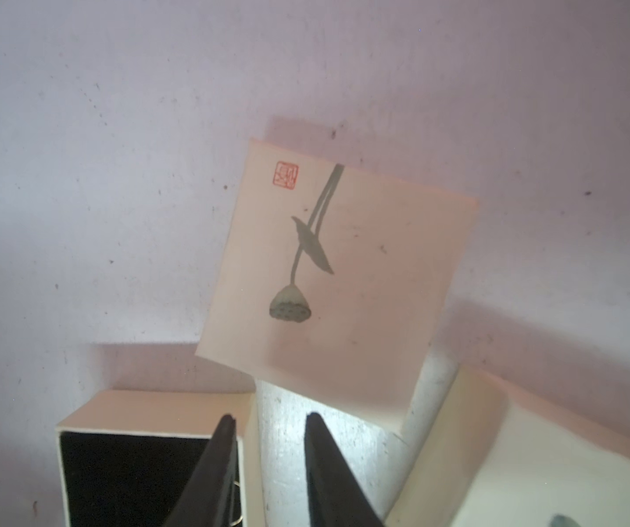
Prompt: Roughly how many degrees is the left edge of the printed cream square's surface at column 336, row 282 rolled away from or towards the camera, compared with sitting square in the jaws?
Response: 9 degrees away from the camera

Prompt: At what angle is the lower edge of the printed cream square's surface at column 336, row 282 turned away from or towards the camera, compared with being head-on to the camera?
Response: 8 degrees away from the camera

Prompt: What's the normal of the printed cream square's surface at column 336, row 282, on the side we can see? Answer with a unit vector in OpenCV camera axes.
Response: x=-0.02, y=0.07, z=-1.00

